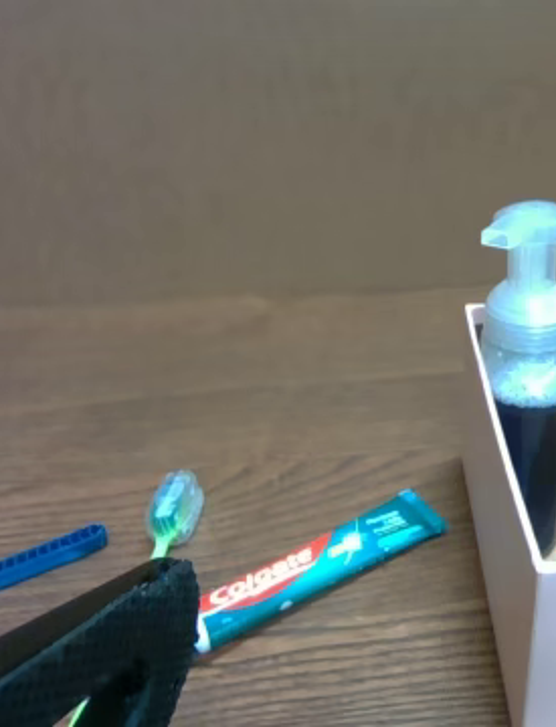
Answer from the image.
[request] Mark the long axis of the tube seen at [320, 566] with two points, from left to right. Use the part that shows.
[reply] [185, 635] and [437, 505]
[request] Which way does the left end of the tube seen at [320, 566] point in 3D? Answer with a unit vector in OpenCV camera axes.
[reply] (-0.88, 0.26, -0.39)
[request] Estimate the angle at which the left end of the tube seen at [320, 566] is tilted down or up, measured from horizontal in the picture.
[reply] 27° down
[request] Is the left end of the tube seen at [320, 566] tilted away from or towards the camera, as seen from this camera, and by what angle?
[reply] 21° towards
